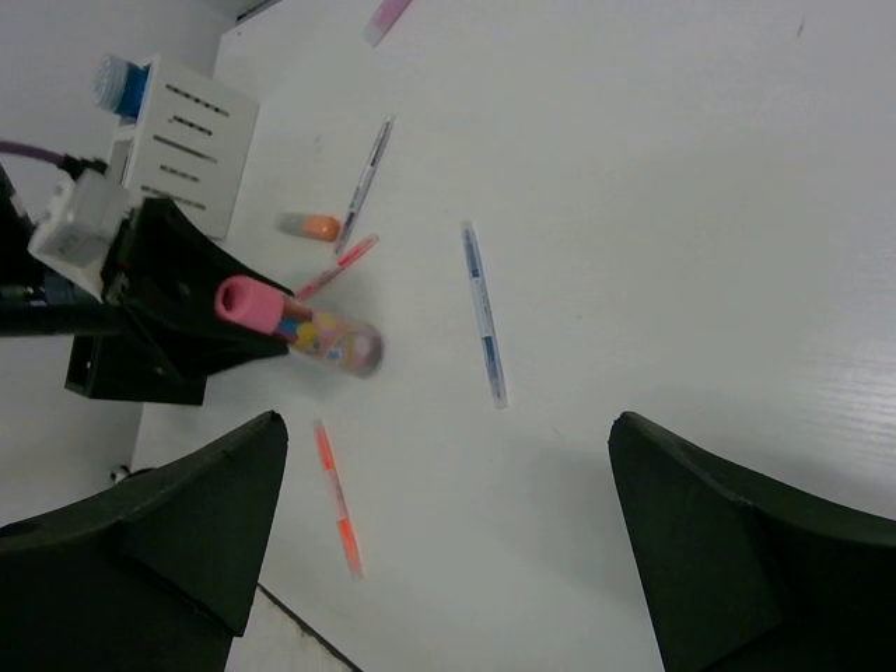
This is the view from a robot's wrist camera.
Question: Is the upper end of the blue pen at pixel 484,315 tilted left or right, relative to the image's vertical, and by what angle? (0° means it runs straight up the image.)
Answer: left by 11 deg

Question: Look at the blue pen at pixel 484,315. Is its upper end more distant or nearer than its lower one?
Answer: more distant

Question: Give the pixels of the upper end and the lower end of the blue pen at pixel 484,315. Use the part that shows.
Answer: 466,221 and 502,408

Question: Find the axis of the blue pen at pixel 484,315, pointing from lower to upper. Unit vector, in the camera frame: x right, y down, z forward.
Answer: [-0.15, -0.93, 0.34]

